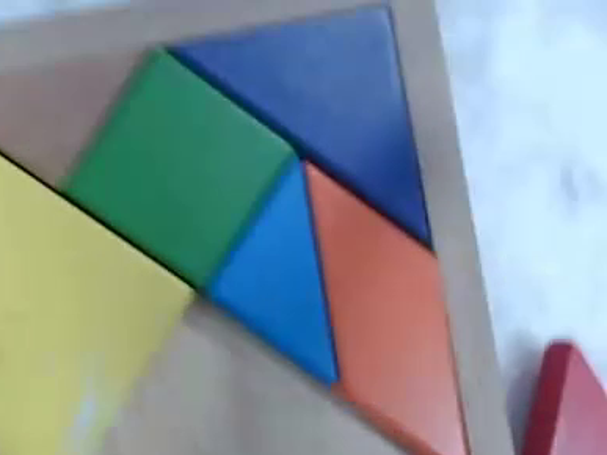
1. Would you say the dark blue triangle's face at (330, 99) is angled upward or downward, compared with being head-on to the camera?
Upward.
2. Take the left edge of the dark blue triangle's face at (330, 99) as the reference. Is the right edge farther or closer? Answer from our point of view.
Farther.
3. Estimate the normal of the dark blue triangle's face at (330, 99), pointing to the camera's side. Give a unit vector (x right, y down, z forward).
(0.33, -0.11, -0.94)
